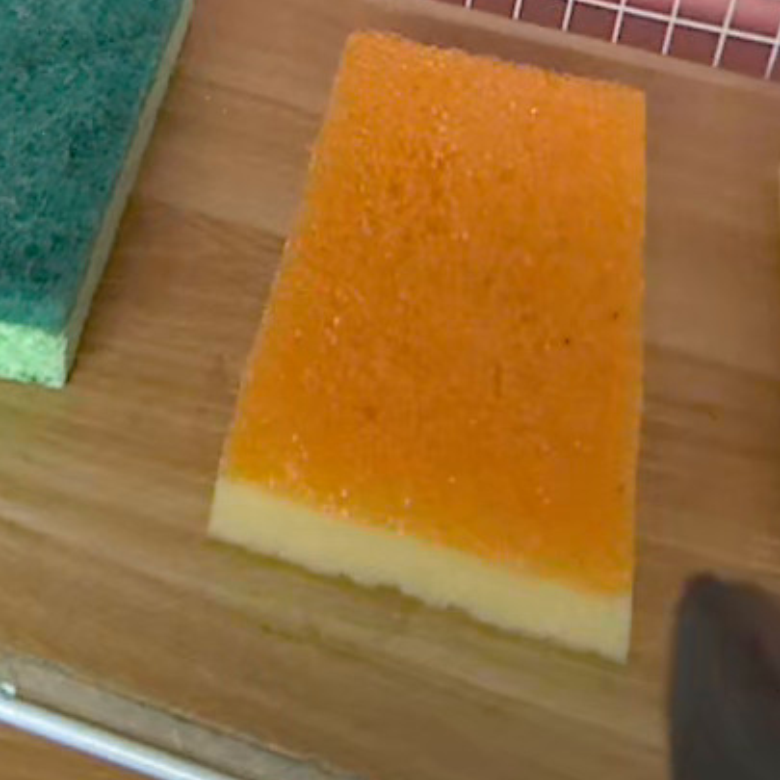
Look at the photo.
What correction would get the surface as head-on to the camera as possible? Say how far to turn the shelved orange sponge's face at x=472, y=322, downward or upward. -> turn it down by 41 deg
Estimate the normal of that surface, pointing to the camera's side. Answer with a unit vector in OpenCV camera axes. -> (0.11, -0.62, -0.78)
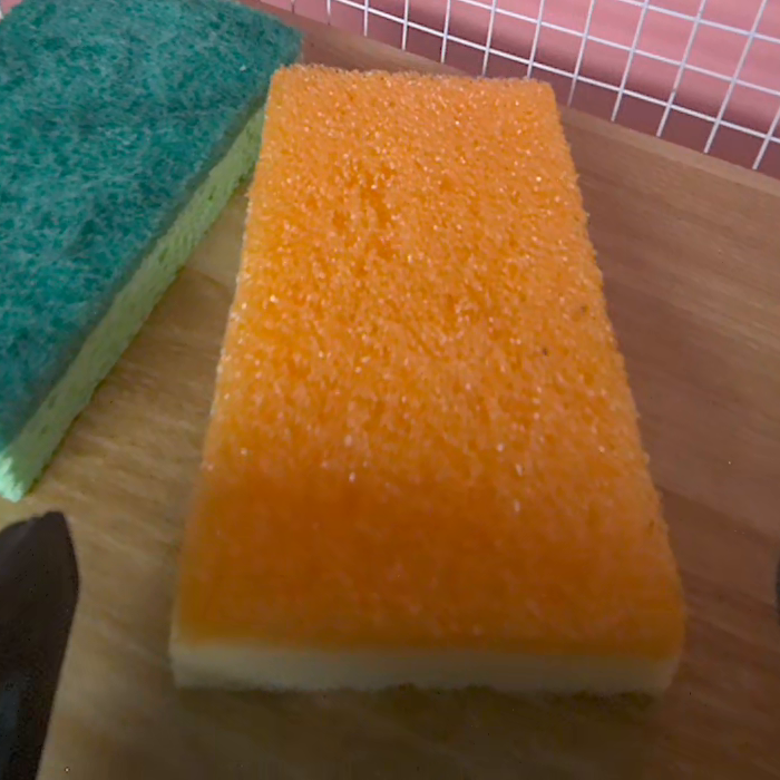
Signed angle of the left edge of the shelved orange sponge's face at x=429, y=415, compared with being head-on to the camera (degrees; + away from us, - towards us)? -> -7
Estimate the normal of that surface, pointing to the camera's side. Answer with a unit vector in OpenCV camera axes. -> (0.06, -0.52, -0.85)
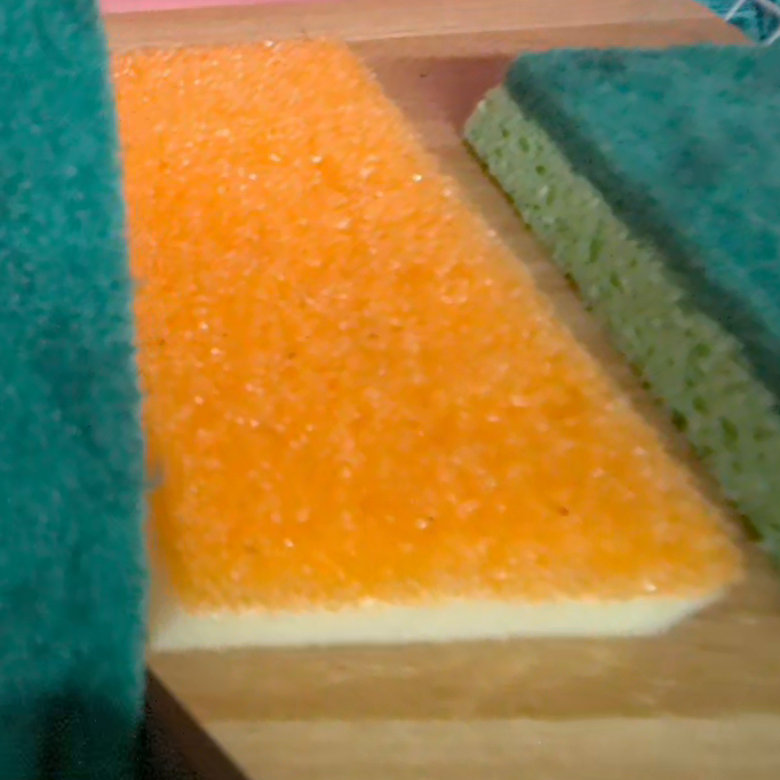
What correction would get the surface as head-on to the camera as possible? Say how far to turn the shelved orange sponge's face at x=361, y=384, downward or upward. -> turn it down by 37 deg
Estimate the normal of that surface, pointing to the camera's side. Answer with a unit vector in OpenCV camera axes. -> (0.37, -0.57, -0.74)
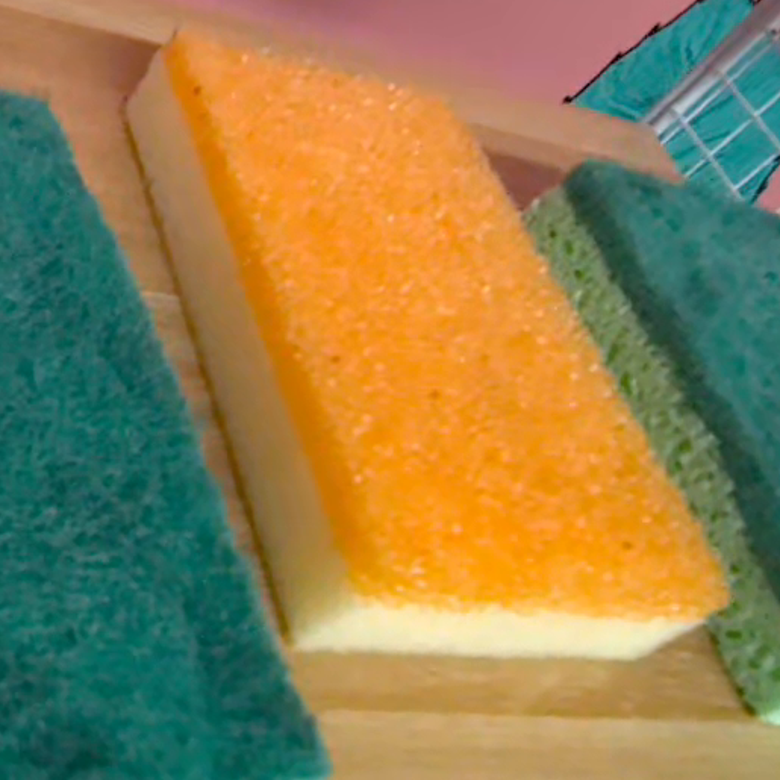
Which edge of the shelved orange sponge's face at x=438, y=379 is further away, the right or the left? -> right
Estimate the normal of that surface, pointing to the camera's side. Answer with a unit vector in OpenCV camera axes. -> (0.58, -0.59, -0.56)
